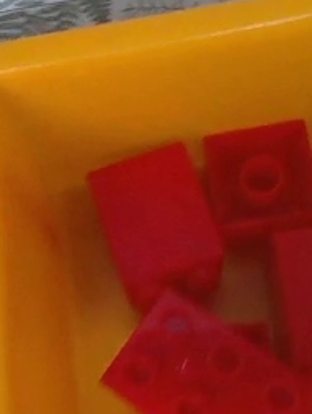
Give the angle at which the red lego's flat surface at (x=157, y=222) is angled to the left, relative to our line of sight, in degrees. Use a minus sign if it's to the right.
5
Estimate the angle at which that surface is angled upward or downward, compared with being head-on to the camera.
18 degrees up
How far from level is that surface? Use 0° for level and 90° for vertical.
1 degree
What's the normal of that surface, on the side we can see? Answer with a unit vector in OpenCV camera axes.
x=-0.09, y=-0.33, z=-0.94
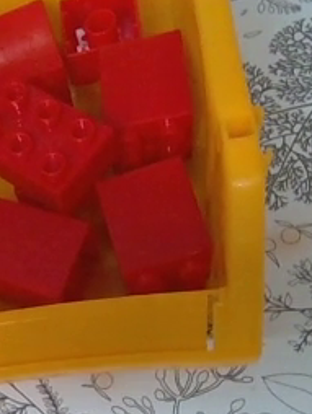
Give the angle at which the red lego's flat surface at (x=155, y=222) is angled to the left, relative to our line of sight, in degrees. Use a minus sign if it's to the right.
4
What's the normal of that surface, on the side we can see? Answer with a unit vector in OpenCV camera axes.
x=-0.06, y=-0.43, z=-0.90
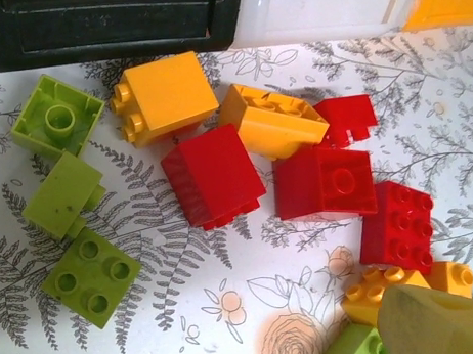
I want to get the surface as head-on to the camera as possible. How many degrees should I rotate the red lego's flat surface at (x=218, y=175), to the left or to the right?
turn it 21 degrees left
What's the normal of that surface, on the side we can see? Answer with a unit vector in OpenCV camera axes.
x=0.39, y=-0.21, z=-0.89
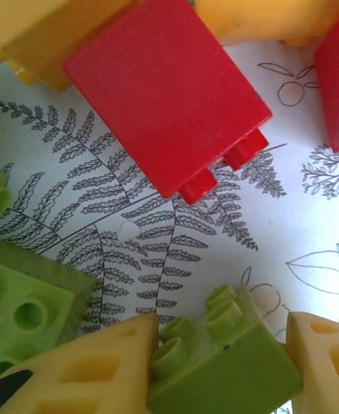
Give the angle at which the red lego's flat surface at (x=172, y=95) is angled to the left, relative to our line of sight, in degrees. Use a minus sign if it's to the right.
6
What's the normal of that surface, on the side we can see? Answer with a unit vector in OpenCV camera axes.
x=-0.12, y=0.03, z=-0.99
